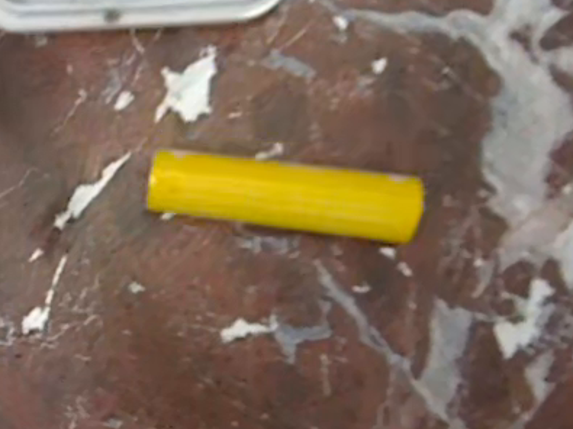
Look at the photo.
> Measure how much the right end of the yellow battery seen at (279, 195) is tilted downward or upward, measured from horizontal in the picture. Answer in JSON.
{"direction": "down", "degrees": 8}
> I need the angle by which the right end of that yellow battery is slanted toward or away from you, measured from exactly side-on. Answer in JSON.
{"direction": "away", "degrees": 6}
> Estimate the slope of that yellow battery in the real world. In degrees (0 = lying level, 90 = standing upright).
3°.
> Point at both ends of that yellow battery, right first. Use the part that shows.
(422, 214) and (149, 178)
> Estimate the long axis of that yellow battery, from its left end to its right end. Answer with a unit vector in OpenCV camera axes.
(0.98, 0.15, 0.11)
